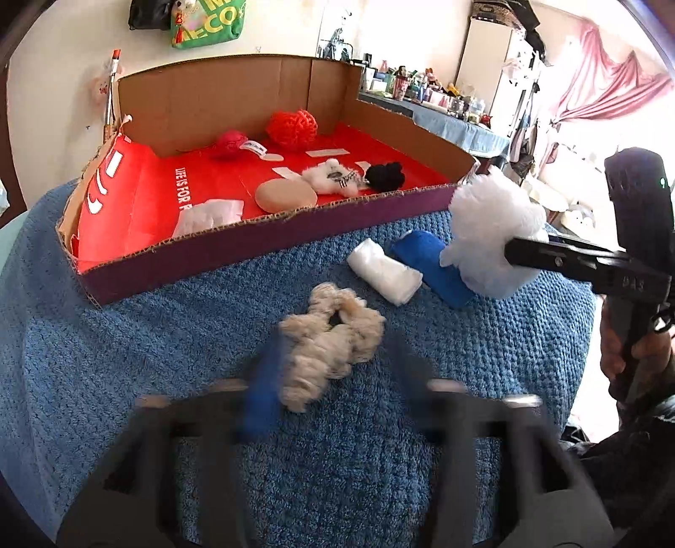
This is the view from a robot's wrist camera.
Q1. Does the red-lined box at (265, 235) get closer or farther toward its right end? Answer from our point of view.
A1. farther

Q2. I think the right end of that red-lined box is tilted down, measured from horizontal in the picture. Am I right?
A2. no

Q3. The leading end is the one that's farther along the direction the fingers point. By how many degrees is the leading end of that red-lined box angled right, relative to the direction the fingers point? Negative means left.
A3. 60

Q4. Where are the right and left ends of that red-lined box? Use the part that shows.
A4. (456, 195) and (83, 294)

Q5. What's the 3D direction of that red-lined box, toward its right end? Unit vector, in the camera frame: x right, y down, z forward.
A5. [0.84, -0.29, 0.45]

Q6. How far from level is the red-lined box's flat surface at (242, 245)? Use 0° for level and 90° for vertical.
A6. 73°

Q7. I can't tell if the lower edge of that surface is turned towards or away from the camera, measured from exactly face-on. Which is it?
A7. away

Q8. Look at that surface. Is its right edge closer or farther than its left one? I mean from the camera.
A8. farther

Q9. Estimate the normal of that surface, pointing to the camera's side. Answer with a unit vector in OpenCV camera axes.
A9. [0.45, 0.84, -0.30]

